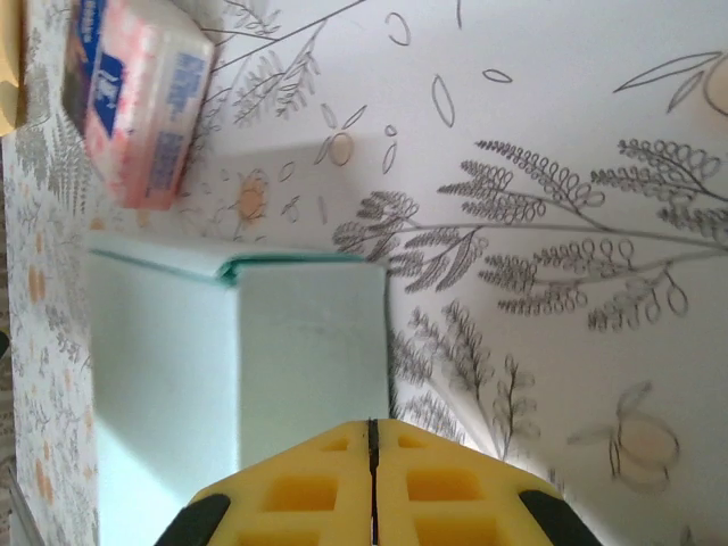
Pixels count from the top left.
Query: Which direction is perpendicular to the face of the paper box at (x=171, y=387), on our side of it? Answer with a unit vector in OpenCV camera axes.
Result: (-0.69, 0.06, -0.72)
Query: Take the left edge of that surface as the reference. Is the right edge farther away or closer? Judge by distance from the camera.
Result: Closer.
